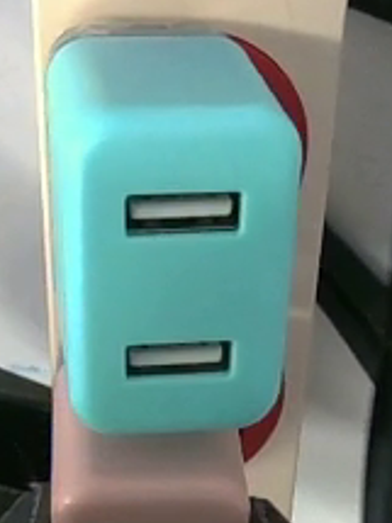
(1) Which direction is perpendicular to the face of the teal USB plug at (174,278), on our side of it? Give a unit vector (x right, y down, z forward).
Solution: [0.11, 0.41, -0.90]
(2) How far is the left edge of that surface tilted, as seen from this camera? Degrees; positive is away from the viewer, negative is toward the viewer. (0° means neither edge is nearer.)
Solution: -6
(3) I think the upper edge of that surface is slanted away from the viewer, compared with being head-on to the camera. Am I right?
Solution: no
